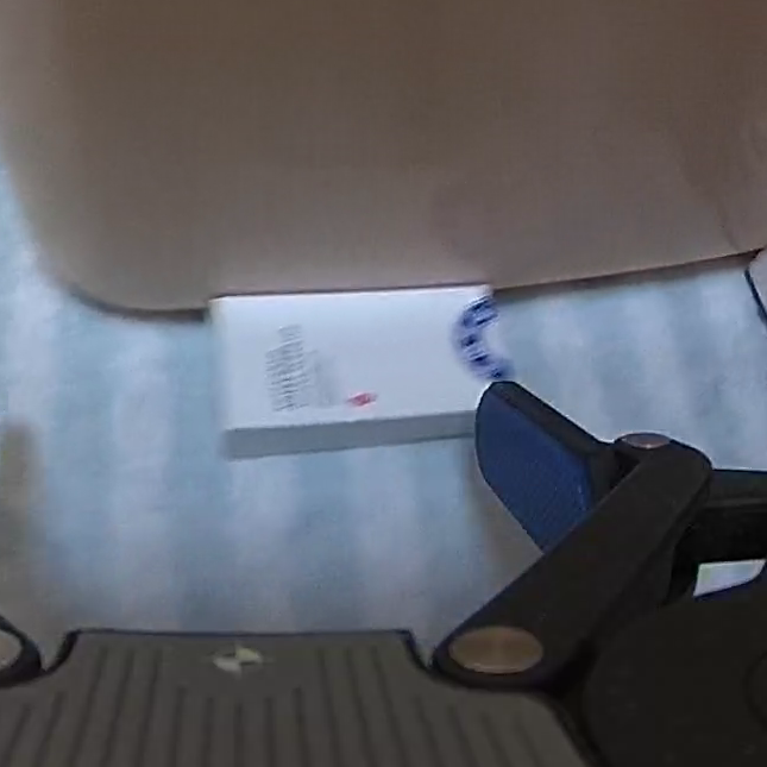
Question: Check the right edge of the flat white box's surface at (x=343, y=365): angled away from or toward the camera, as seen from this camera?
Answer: Away from the camera

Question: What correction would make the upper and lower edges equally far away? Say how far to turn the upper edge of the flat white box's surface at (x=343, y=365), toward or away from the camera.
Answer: Turn it toward the camera by 25 degrees

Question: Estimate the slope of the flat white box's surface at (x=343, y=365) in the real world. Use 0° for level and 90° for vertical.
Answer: 1 degree

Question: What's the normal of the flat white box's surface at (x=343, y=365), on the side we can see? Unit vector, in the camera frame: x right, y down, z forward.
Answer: (0.19, -0.40, -0.89)

